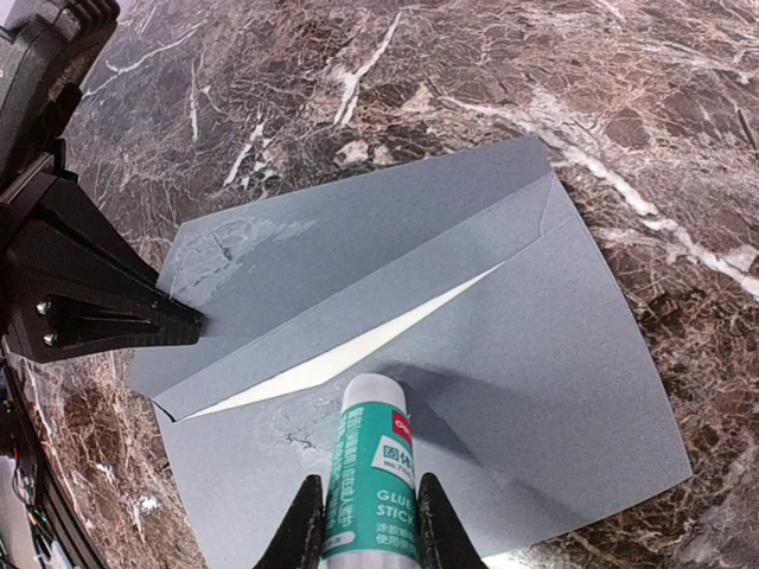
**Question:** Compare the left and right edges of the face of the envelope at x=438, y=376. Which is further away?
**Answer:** Left

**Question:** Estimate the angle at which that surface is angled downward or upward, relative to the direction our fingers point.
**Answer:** Up by 36 deg

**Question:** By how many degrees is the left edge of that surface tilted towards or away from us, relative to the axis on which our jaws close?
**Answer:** Away by 26 deg

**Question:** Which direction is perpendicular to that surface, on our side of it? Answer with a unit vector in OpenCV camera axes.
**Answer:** [-0.42, -0.16, -0.89]

